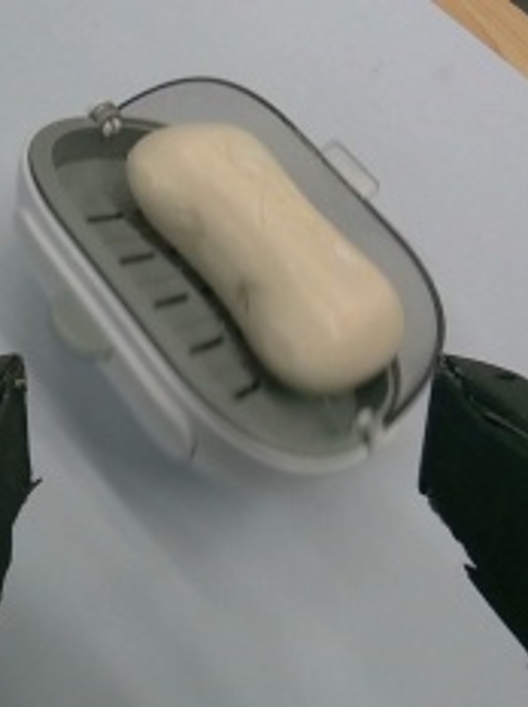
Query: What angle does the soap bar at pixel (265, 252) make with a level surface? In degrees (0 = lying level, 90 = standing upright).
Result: 2°
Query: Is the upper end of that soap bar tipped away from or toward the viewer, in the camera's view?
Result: away from the viewer
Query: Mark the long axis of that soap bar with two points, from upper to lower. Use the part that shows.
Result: (155, 126) and (372, 377)
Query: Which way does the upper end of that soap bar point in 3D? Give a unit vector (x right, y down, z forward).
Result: x=-0.61, y=-0.76, z=0.22
